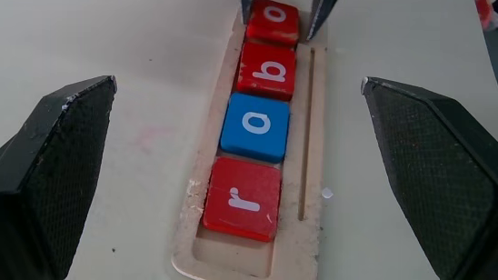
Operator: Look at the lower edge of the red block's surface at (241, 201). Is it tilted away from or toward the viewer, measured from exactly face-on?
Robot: Toward the viewer
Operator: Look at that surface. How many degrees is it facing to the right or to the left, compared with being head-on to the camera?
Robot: 7° to the right
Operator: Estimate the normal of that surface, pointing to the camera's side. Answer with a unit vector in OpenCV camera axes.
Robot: (0.13, -0.43, -0.89)
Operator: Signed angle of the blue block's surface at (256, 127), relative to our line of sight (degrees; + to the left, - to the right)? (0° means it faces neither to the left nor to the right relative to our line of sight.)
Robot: -8
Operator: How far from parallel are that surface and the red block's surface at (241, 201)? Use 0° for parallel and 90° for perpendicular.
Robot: 2°
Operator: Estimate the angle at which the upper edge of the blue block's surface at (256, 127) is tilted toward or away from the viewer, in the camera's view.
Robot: 29° away from the viewer
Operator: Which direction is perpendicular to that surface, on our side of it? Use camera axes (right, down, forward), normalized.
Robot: (0.11, -0.45, -0.89)
